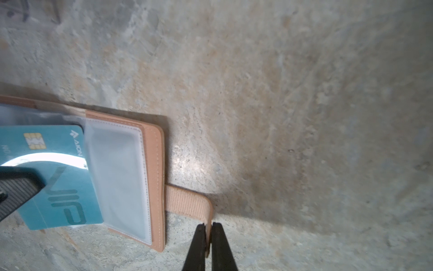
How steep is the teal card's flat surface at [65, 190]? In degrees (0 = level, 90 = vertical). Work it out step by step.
Normal (right, down, forward): [0.03, 0.36, -0.93]
Up: [-0.20, 0.29, -0.94]
Result: 14 degrees
